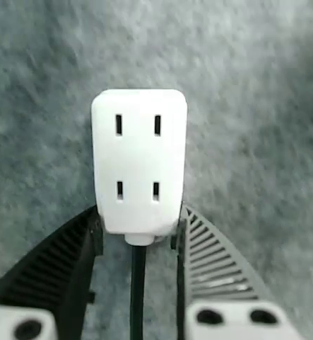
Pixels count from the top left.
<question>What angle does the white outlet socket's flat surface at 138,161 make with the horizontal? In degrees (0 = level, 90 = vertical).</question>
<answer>2 degrees</answer>
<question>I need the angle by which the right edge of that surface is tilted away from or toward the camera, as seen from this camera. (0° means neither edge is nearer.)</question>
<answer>7 degrees toward</answer>
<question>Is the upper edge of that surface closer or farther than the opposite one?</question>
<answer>Closer</answer>
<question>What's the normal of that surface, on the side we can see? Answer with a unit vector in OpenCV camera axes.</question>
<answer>(-0.06, 0.30, -0.95)</answer>
